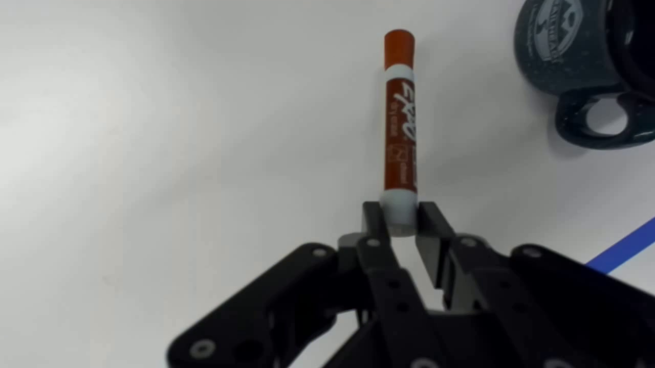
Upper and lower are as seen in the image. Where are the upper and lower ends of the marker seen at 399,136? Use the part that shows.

399,29 and 400,236

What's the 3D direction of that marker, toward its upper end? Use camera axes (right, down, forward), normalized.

(0.06, -0.93, 0.37)

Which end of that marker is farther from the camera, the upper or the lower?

Upper.

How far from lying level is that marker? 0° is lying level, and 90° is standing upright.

34°.

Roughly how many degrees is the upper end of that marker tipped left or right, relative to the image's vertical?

0°.

